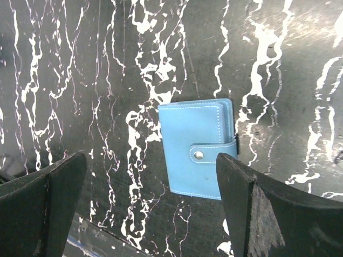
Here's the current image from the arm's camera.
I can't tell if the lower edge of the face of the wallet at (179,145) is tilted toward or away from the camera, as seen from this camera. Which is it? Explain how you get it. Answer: Normal (right, down, forward): [-0.46, 0.26, -0.85]
Result: away
